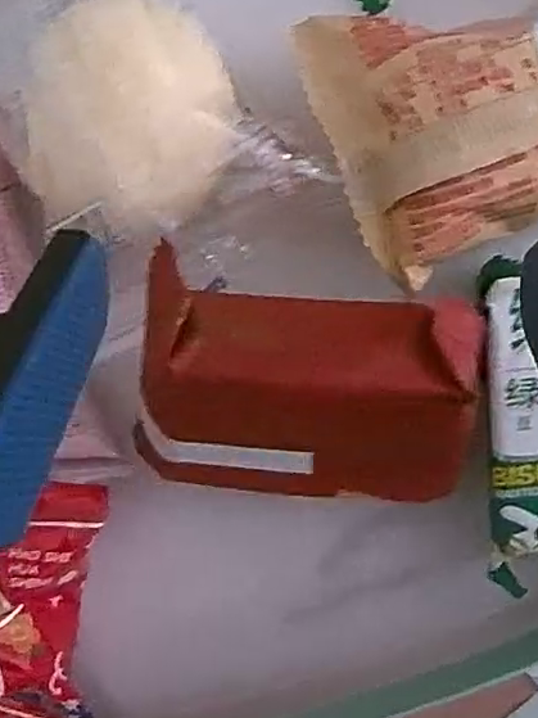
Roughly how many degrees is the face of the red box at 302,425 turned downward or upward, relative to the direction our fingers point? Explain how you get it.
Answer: Normal (right, down, forward): (-0.13, 0.67, -0.73)
Fingers: (0.04, -0.62, 0.78)
Result: down by 4°
